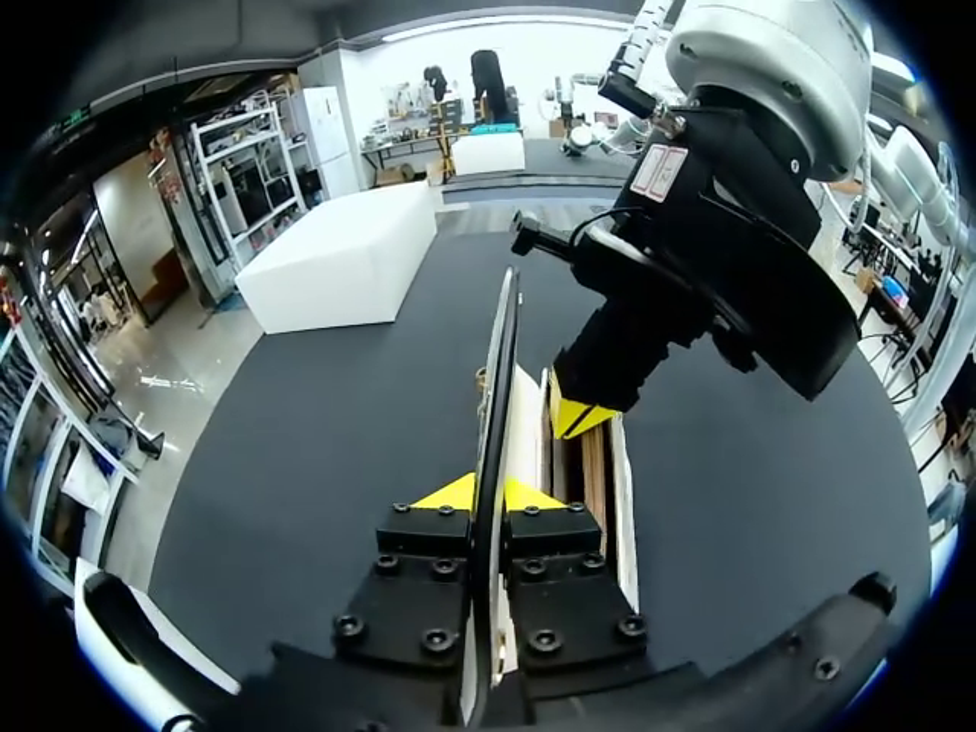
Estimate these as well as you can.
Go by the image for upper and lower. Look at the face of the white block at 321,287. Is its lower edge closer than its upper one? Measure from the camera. Nope.
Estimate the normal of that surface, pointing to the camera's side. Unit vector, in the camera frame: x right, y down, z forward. x=-0.05, y=0.70, z=-0.72
